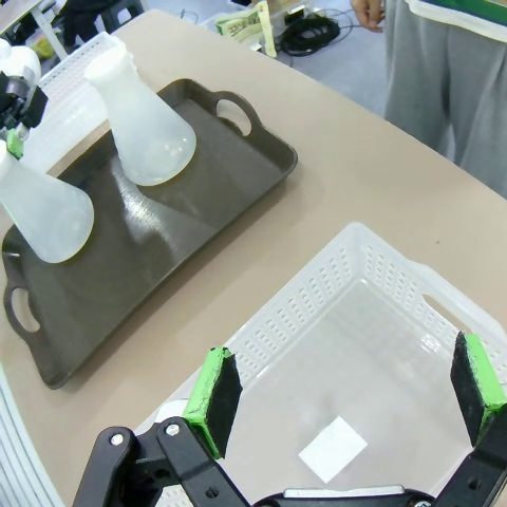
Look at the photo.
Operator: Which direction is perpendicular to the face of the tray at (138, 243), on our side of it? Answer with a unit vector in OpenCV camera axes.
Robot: (-0.27, -0.44, -0.86)
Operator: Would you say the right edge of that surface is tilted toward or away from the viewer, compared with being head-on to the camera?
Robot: toward
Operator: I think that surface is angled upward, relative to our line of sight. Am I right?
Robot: yes
